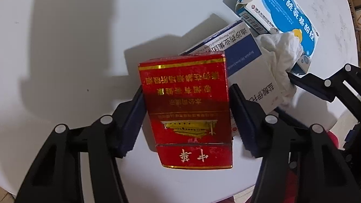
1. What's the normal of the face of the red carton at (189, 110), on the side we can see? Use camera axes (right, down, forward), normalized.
x=-0.23, y=0.37, z=-0.90
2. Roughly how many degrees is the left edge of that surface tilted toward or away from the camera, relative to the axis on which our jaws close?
11° away
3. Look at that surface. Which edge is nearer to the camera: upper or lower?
upper
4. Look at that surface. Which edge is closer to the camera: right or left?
right
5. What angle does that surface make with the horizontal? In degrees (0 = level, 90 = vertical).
27°
